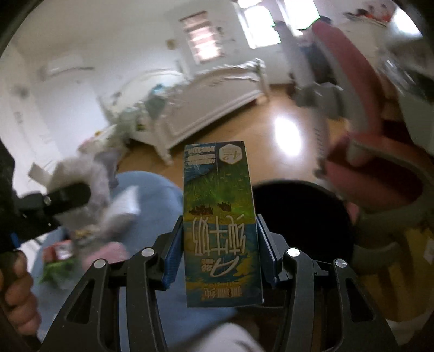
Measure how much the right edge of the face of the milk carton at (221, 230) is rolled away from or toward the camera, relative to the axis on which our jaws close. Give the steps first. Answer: Normal (right, down, forward): (-0.05, -0.41, -0.91)
Line between the fingertips: (1.00, 0.00, -0.01)
Result: Toward by 2 degrees
